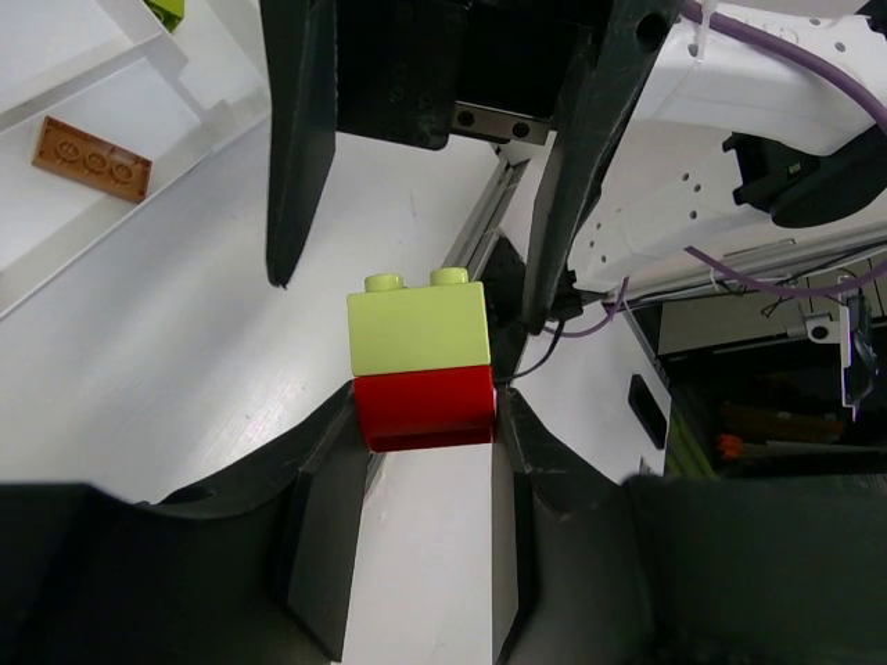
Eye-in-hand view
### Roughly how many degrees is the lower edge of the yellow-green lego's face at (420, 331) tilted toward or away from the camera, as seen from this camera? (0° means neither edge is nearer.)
toward the camera by 3 degrees

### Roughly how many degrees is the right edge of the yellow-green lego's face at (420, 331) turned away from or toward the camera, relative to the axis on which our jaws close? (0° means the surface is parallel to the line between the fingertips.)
toward the camera by 4 degrees

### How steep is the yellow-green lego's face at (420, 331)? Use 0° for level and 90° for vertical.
55 degrees

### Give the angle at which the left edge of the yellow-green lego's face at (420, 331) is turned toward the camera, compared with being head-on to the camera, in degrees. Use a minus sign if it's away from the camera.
-6

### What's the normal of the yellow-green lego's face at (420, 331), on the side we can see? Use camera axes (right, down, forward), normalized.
(-0.07, -0.05, -1.00)

